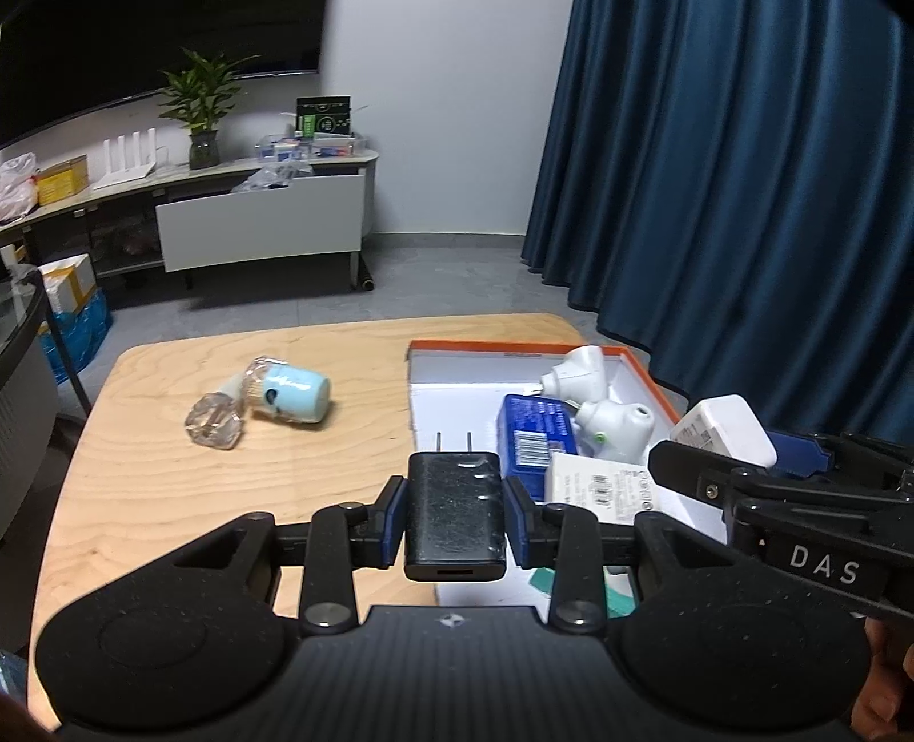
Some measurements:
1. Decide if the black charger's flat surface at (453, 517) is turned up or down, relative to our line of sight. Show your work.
Normal (right, down, forward): x=-0.02, y=-0.73, z=-0.68
Result: up
